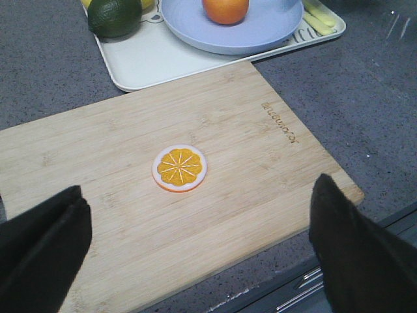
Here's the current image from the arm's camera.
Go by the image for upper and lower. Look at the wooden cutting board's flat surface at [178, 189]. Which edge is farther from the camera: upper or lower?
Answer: upper
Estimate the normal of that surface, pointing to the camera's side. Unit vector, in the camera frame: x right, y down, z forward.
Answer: (0.03, -0.58, -0.81)
